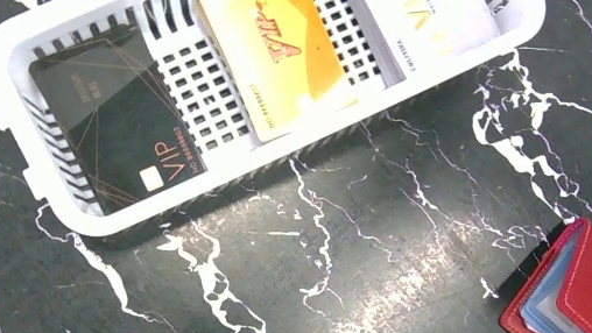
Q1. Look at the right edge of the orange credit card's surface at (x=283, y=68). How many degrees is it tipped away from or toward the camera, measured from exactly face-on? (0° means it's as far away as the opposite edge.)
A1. away from the camera by 9 degrees

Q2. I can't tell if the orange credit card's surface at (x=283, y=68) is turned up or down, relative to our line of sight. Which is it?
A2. up

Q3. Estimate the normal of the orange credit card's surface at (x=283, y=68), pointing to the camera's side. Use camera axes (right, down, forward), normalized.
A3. (0.17, -0.22, -0.96)

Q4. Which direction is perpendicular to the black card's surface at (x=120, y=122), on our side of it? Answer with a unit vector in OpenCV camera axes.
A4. (0.17, -0.22, -0.96)

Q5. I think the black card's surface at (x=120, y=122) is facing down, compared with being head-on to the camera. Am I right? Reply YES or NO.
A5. NO

